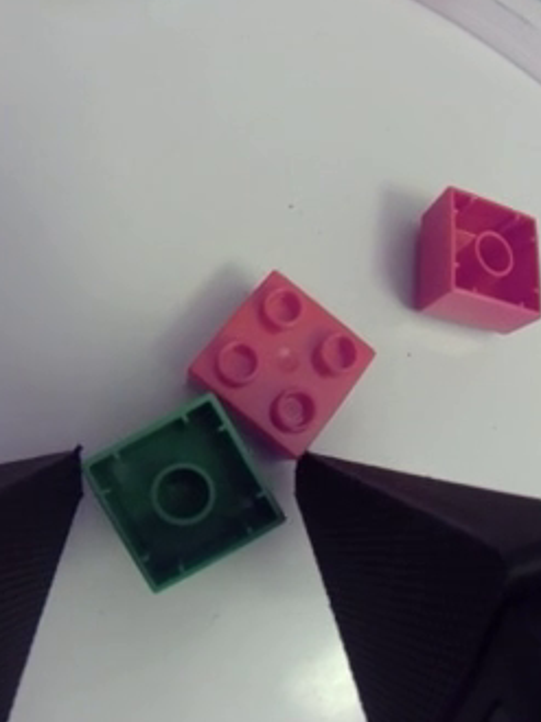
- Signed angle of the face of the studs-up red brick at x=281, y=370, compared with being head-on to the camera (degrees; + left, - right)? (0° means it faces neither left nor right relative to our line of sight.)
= -12
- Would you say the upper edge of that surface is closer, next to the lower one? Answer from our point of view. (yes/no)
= no
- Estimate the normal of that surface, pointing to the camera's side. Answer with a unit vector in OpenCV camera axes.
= x=0.18, y=-0.19, z=-0.97
